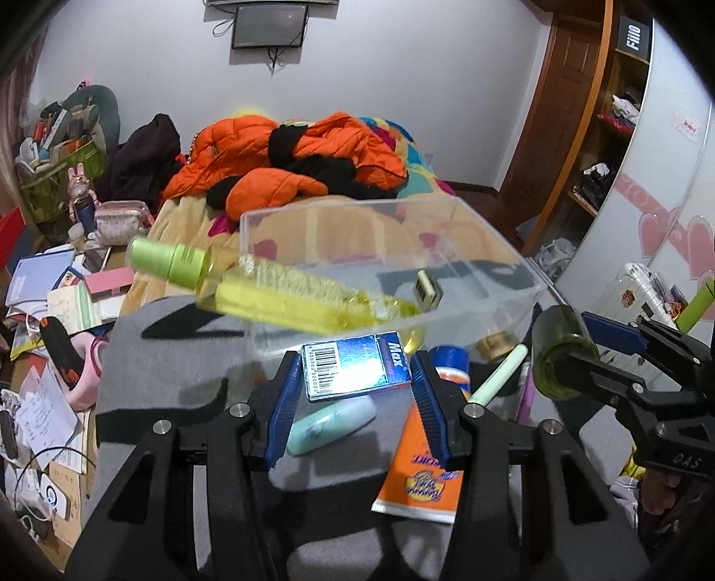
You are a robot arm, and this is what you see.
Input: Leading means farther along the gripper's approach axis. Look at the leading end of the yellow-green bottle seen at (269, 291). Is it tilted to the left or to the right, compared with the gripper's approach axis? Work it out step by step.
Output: Ends: right (416, 325); left (126, 251)
Axis, left to right (right, down, forward): [0.80, 0.23, 0.55]
Fingers: [-0.01, -0.27, 0.96]
Result: to the right
